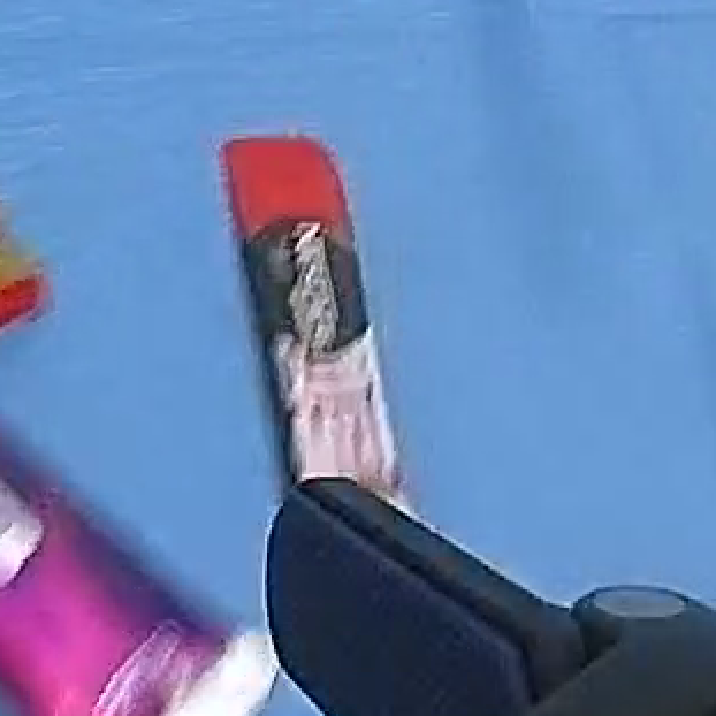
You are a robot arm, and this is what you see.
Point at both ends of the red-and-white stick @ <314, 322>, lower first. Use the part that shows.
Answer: <349, 515> and <275, 129>
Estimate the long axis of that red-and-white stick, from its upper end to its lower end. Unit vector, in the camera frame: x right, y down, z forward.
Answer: [0.20, 0.93, -0.32]
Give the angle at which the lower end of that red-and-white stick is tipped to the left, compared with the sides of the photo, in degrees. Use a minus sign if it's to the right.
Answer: -11
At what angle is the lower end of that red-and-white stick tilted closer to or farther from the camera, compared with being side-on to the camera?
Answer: Closer by 20°
